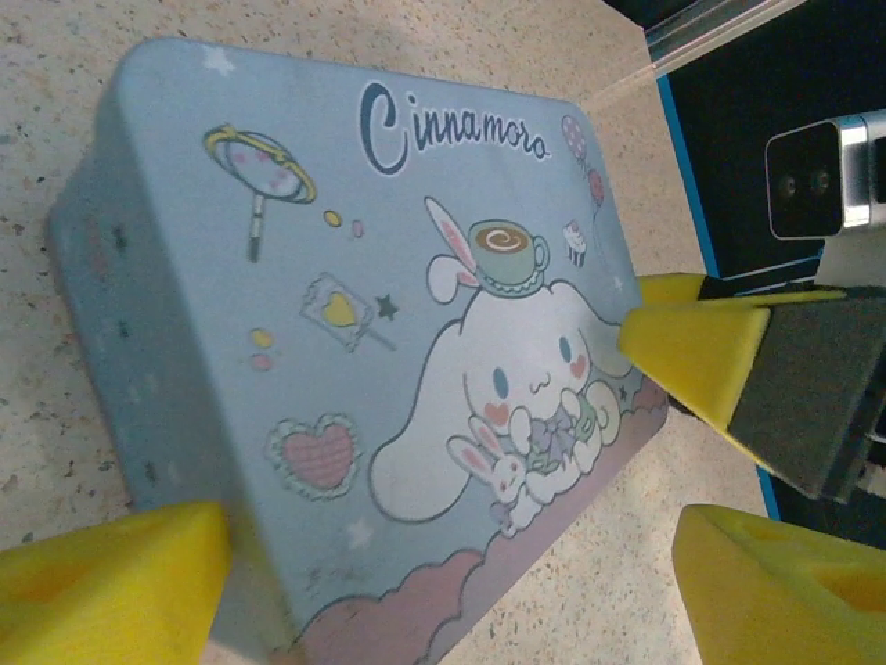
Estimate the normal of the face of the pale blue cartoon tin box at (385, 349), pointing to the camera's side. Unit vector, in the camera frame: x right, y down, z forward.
x=0.71, y=-0.19, z=-0.68

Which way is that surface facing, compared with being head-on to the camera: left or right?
Right

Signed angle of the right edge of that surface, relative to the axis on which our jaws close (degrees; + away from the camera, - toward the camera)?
46

